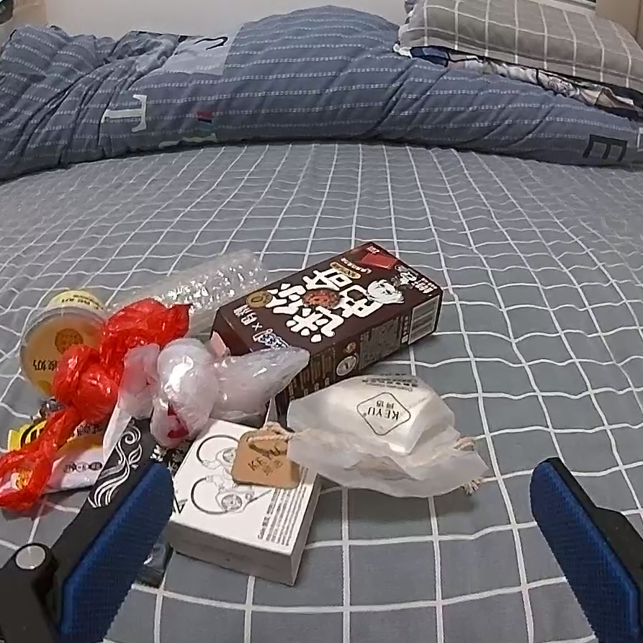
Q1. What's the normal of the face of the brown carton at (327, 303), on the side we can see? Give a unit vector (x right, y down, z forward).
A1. [-0.06, -0.76, -0.65]

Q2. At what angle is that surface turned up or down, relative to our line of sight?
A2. 52° up

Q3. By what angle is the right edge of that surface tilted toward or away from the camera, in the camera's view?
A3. 5° toward the camera

